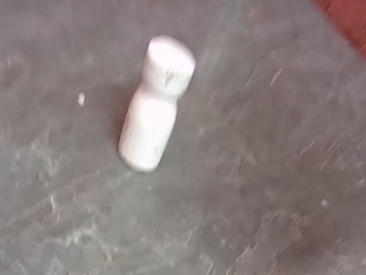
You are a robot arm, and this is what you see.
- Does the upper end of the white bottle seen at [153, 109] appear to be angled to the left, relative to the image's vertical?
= no
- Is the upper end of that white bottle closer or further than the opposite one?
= closer
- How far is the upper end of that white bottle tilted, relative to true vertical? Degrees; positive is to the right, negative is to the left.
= -1
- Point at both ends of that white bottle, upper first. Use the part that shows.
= [175, 39] and [134, 169]
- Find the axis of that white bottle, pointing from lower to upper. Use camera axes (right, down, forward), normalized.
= x=0.37, y=-0.79, z=-0.49
